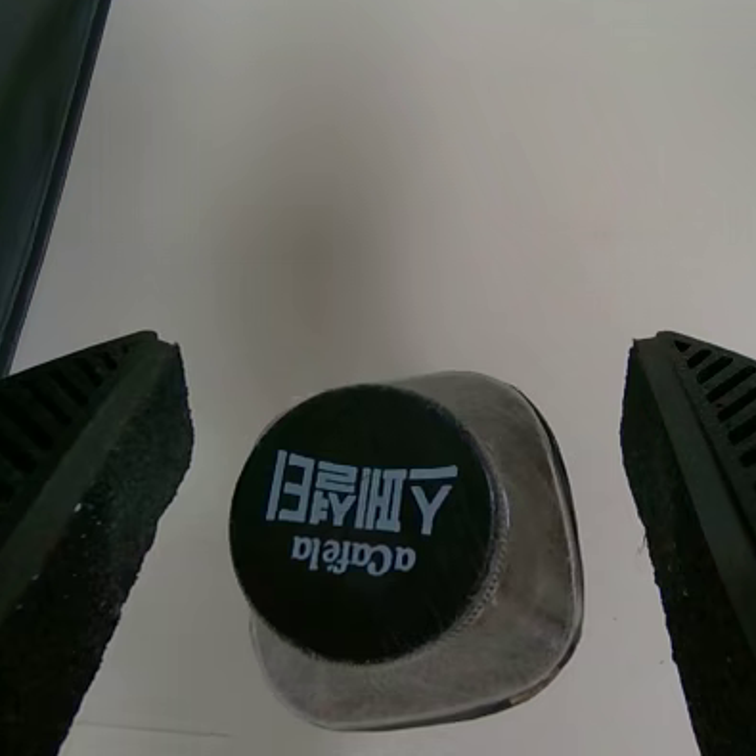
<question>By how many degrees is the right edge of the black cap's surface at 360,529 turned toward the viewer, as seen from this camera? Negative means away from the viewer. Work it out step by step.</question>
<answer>Normal (right, down, forward): (-0.17, -0.24, -0.96)
Result: 11</answer>
